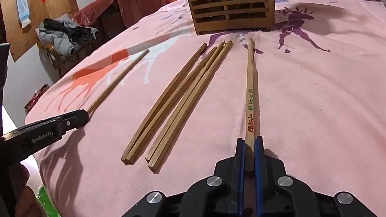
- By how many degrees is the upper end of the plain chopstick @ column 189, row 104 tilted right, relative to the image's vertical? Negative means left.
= 32
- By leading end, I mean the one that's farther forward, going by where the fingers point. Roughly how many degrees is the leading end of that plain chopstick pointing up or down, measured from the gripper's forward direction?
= Up by 25 degrees
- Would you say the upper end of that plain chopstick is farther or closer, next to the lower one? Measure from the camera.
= Farther
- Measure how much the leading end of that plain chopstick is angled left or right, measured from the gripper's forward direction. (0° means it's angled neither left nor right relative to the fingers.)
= Right by 13 degrees
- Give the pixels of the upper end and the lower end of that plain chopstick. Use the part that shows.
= column 231, row 41 and column 151, row 170
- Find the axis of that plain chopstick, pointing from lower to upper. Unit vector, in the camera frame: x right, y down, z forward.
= [0.41, -0.68, 0.61]
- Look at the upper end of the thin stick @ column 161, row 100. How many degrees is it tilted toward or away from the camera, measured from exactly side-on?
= Away by 42 degrees
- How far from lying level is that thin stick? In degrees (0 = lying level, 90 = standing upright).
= 1 degree
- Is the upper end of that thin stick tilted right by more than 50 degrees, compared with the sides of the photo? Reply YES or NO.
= NO
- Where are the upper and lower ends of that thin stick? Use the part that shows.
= column 206, row 44 and column 121, row 160
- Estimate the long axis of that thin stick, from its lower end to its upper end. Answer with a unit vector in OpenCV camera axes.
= [0.39, -0.67, 0.63]
